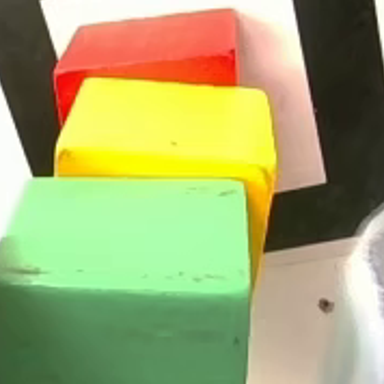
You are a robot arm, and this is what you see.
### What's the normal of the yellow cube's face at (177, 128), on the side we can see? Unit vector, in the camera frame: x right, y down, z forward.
x=0.11, y=-0.88, z=-0.46

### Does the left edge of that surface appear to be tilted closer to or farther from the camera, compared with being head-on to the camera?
closer

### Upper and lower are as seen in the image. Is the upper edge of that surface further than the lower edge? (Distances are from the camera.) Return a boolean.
true

